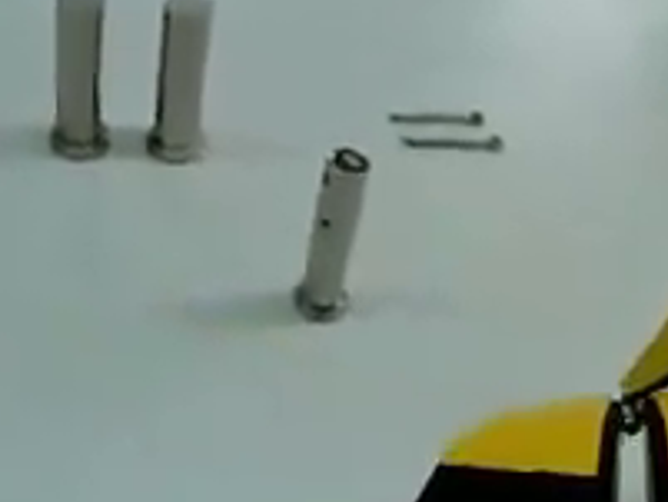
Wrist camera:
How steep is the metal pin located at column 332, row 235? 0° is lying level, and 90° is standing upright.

89°.

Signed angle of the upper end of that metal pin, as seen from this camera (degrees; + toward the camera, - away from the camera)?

44

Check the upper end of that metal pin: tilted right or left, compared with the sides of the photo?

Right.

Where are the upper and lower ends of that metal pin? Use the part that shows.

column 351, row 148 and column 317, row 321

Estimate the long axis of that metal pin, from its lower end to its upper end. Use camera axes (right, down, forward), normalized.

x=0.15, y=-0.70, z=-0.69

